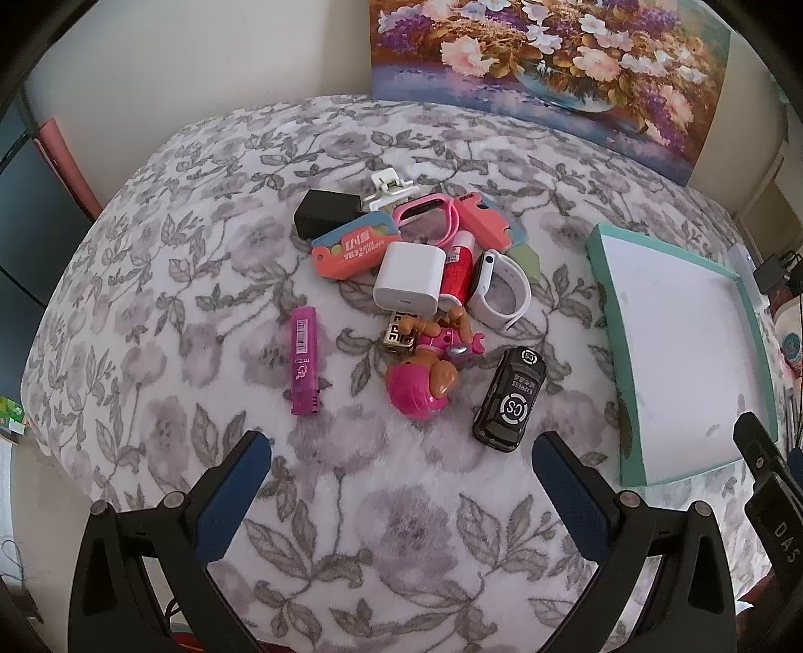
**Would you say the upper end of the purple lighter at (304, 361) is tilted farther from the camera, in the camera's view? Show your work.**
Ends: upper (305, 306); lower (305, 415)
Axis, lower to upper (right, down, forward): (-0.13, -0.89, 0.45)
Result: Yep

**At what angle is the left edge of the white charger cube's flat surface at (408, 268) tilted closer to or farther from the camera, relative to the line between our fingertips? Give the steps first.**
Normal (right, down, forward): (-0.06, -0.45, -0.89)
Line between the fingertips: (1.00, 0.01, 0.02)
Result: 4 degrees farther

